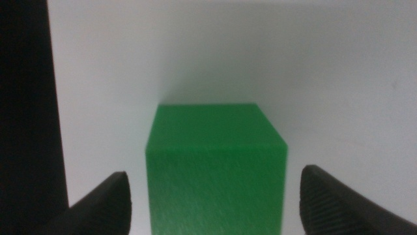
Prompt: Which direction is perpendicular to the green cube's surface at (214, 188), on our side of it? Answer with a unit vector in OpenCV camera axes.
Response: (0.08, 0.26, -0.96)

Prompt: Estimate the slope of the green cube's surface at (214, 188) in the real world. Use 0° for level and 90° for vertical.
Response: 1 degree

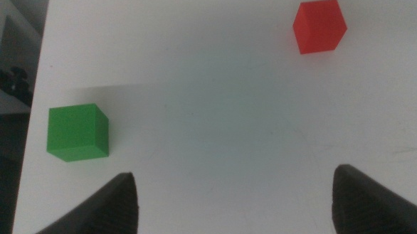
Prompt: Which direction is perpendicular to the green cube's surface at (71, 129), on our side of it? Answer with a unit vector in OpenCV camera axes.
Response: (0.01, -0.31, -0.95)

